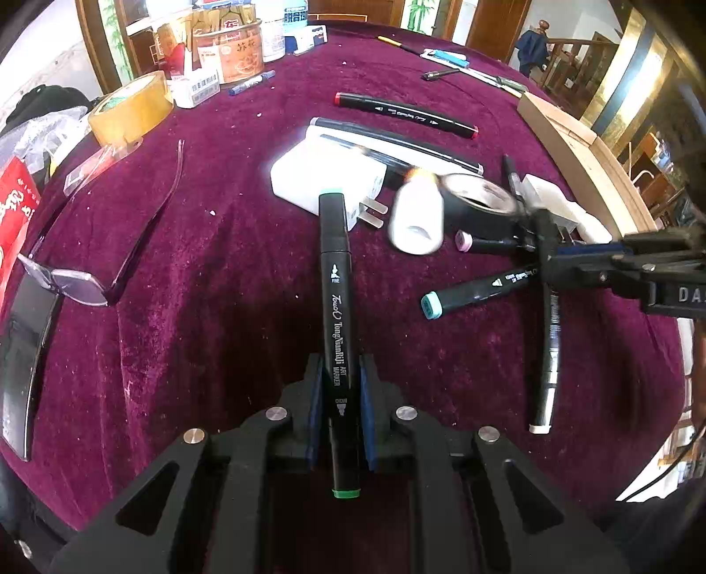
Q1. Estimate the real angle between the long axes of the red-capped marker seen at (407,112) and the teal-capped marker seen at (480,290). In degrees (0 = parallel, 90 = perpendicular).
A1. 27 degrees

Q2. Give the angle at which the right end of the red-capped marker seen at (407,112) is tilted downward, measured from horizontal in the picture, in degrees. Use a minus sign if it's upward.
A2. 15

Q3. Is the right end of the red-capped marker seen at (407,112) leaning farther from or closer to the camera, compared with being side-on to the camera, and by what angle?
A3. farther by 5 degrees

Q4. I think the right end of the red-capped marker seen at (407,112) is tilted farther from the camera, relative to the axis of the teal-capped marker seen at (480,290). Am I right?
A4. no

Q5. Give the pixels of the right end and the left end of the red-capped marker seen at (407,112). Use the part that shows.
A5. (477,135) and (334,98)

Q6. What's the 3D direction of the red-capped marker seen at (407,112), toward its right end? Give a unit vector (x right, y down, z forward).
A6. (0.98, 0.22, 0.03)

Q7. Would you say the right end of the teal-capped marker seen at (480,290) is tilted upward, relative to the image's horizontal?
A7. yes

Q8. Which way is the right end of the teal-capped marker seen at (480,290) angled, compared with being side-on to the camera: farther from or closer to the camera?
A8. farther

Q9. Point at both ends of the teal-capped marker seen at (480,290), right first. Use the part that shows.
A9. (538,271) and (421,308)

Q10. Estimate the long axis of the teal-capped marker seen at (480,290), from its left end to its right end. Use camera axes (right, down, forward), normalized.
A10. (0.96, -0.22, 0.19)

